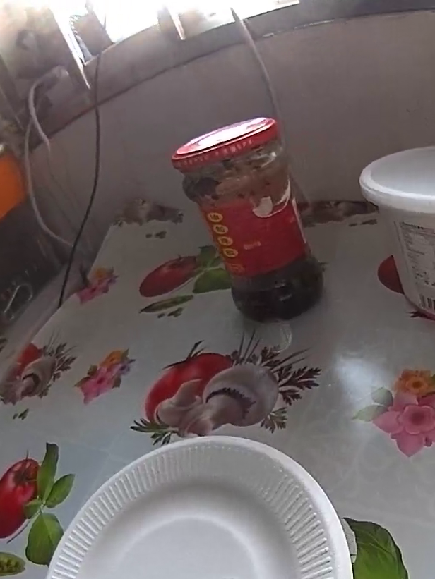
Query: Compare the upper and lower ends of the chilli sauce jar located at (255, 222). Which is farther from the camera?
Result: The lower end
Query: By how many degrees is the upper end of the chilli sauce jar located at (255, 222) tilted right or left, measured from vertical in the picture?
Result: 18° left
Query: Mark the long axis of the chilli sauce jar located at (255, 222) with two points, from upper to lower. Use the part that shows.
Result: (223, 127) and (287, 319)
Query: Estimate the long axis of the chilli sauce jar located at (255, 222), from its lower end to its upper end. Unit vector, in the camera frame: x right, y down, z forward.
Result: (-0.36, -0.81, -0.47)
